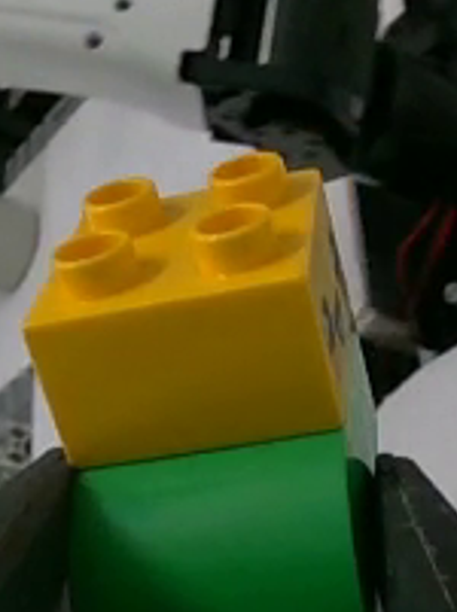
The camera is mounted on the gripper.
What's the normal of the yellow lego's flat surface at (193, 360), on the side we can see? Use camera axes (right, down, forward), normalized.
(-0.14, 0.33, -0.93)

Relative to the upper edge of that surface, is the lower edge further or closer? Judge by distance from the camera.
further

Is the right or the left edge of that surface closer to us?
the right edge

